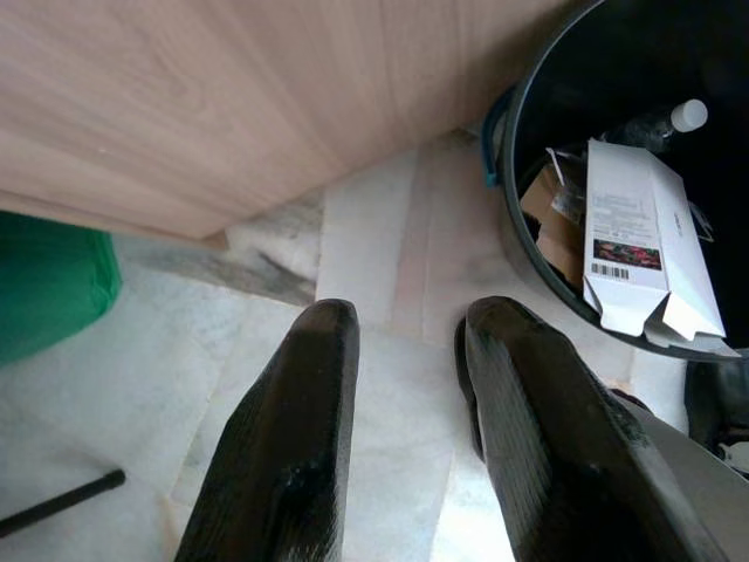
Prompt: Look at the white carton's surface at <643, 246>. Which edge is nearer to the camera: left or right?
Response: Left

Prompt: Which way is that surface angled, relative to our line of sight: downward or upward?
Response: Up

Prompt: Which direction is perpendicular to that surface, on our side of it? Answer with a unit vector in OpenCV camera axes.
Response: x=0.11, y=-0.58, z=-0.81

